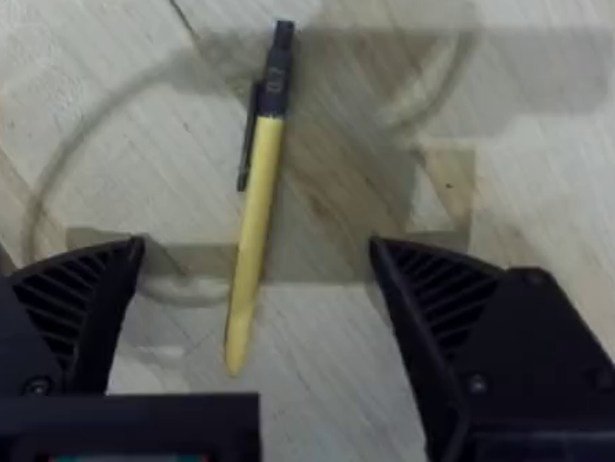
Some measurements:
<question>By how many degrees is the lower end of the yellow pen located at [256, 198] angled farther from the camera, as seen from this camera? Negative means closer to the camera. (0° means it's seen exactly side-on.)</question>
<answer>18</answer>
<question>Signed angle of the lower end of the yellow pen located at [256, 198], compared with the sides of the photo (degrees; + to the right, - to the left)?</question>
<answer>-7</answer>
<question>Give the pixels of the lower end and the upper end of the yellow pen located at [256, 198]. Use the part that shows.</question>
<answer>[234, 374] and [279, 20]</answer>
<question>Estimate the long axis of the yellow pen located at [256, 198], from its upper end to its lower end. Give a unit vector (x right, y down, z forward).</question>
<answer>(-0.15, 0.93, 0.32)</answer>
